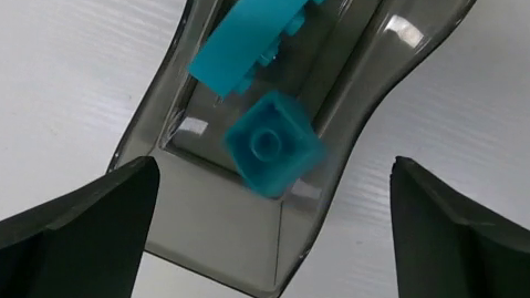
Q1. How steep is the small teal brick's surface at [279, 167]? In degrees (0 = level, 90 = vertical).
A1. 9 deg

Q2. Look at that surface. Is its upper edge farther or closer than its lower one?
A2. closer

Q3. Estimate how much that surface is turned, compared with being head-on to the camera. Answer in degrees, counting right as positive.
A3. -6

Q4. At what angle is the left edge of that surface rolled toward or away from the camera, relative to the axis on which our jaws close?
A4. away by 5 deg

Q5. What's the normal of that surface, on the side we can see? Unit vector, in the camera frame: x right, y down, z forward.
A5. x=-0.12, y=0.30, z=-0.95

